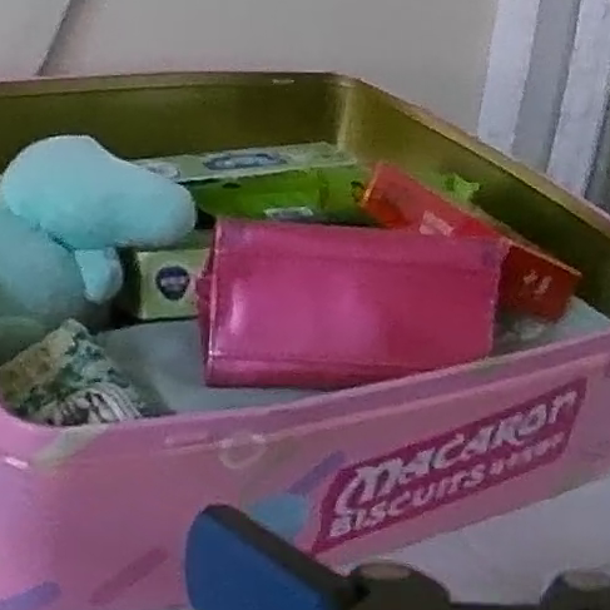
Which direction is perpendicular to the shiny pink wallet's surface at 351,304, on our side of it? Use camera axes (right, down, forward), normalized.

(0.20, 0.01, -0.98)

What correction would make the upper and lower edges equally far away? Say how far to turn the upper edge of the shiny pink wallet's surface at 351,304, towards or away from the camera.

turn it away from the camera by 1°

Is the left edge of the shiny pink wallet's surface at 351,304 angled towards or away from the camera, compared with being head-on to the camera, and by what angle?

towards by 14°

